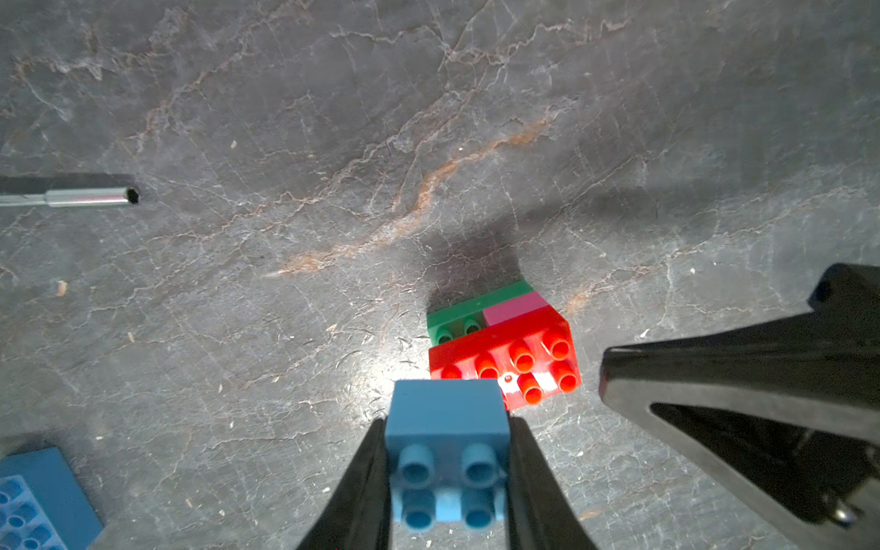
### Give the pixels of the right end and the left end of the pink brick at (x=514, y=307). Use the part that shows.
(x=545, y=296) and (x=484, y=319)

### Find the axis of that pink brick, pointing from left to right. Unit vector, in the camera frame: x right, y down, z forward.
(0.94, -0.33, 0.01)

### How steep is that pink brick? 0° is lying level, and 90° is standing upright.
1 degree.

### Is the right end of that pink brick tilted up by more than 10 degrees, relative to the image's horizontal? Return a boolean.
True

